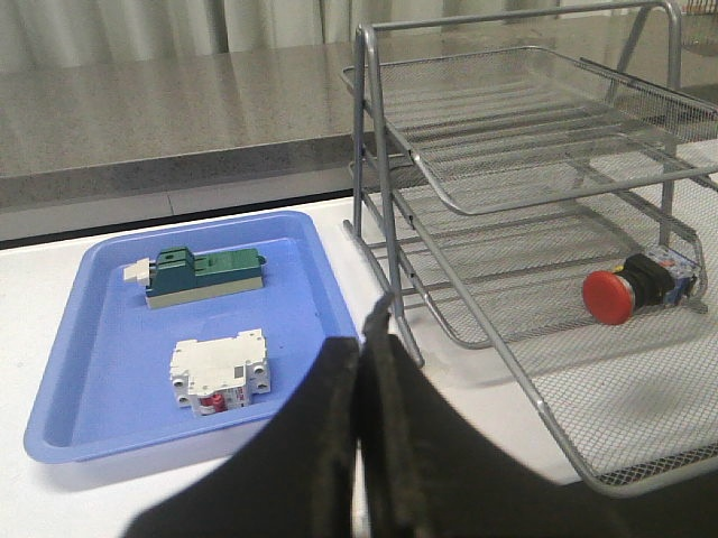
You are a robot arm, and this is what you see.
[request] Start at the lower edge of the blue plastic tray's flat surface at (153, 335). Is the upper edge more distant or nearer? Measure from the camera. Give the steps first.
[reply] Normal (right, down, forward): x=-0.04, y=-0.83, z=-0.55
Result: more distant
